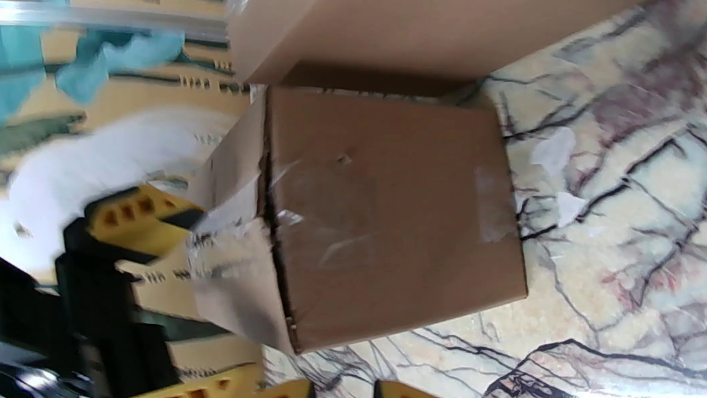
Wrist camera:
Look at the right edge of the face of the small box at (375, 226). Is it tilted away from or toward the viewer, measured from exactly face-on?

Away.

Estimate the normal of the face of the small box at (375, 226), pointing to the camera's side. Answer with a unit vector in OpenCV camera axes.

[0.48, -0.14, -0.87]

